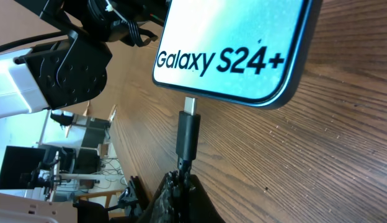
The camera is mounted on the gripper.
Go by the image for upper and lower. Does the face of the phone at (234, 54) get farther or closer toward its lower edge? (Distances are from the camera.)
closer

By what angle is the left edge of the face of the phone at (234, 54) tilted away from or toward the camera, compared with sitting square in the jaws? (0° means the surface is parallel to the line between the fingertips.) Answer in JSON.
{"direction": "away", "degrees": 47}

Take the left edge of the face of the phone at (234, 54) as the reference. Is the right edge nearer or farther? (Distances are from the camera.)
nearer

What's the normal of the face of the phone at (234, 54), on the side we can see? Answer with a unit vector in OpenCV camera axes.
[-0.71, -0.13, -0.69]

